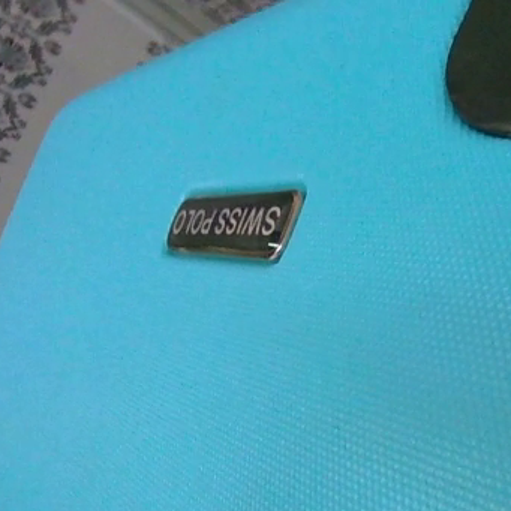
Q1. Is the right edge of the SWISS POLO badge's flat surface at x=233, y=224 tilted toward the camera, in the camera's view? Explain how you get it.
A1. Normal (right, down, forward): x=-0.78, y=-0.40, z=-0.48
Result: yes

